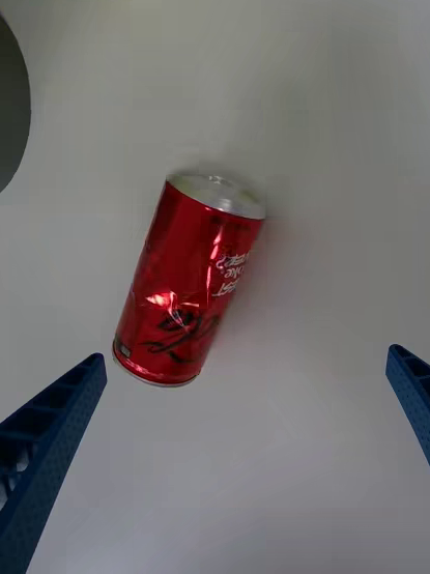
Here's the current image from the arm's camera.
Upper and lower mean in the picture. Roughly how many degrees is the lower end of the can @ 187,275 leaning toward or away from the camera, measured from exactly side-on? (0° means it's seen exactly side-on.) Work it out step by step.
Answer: Ends: lower 147,382; upper 225,174
Axis, upper to lower (right, down, forward): [-0.34, 0.86, 0.39]
Result: 25 deg away from the camera
